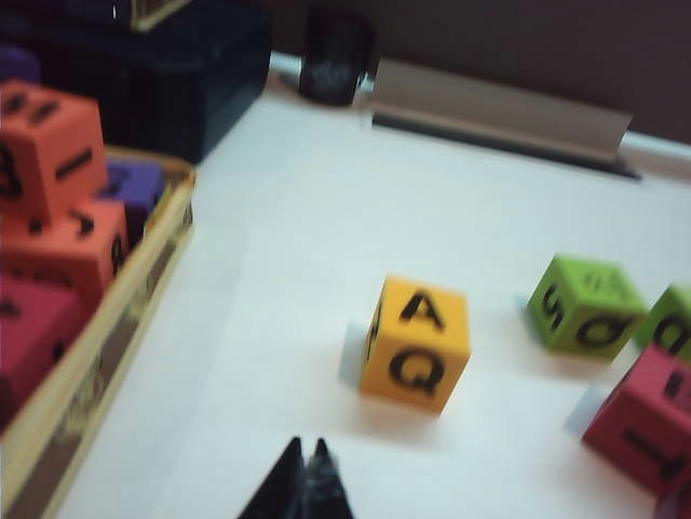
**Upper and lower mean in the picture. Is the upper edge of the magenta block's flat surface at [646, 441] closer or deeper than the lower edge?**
Closer.

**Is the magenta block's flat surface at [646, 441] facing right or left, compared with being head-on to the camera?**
Left.

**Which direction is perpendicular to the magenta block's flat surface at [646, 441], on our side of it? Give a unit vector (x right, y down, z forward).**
[-0.67, 0.33, -0.67]

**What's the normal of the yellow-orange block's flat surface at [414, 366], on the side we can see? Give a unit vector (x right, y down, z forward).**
[-0.14, 0.56, -0.82]

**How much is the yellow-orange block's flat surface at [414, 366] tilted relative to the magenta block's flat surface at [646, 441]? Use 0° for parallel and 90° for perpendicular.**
35°.

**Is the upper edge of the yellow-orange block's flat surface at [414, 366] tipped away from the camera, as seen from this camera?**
No.

